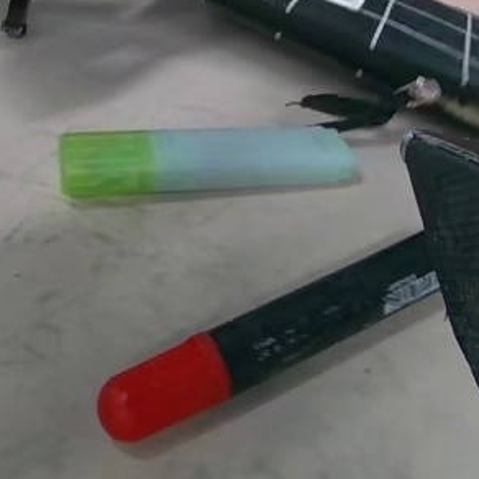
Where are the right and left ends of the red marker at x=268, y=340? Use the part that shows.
x=436, y=255 and x=101, y=422

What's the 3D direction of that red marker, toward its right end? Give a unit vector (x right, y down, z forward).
x=0.82, y=-0.35, z=0.46

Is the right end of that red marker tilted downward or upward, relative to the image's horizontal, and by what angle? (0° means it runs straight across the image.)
Upward by 26°.

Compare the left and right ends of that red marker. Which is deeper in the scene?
The right end.

